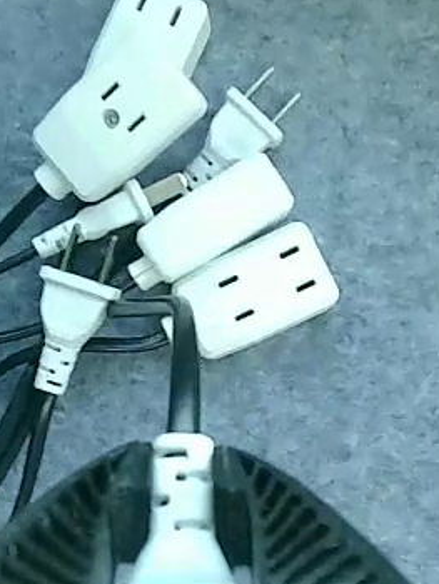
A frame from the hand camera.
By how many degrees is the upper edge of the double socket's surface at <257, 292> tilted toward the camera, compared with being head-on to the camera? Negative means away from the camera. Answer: -4
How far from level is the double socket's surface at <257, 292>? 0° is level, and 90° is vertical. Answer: 3°.
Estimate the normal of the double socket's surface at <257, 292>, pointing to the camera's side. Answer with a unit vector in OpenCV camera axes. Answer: (-0.05, -0.07, -1.00)
